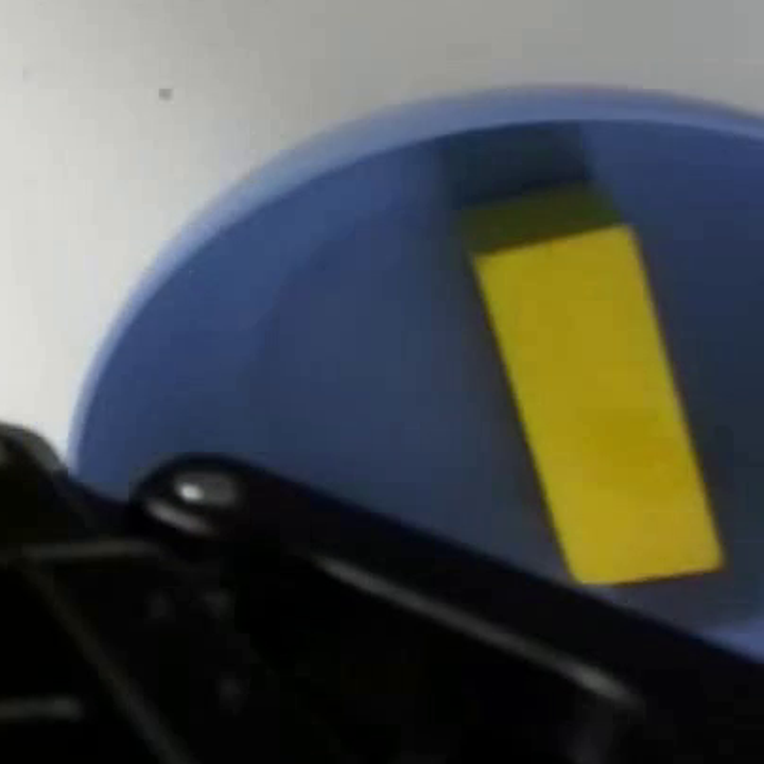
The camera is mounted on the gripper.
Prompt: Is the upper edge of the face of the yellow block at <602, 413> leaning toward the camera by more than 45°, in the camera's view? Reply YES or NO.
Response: NO

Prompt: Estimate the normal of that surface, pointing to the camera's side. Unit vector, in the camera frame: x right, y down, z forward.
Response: [-0.03, 0.40, -0.91]

